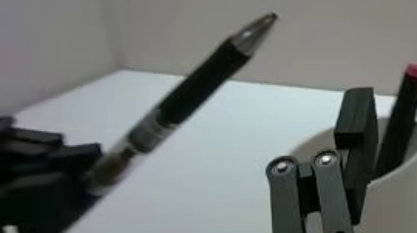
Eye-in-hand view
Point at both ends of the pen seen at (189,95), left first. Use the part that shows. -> (87,192) and (274,13)
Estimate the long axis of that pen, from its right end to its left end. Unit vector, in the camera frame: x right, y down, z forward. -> [-0.56, 0.54, 0.63]
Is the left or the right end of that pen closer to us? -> Right.
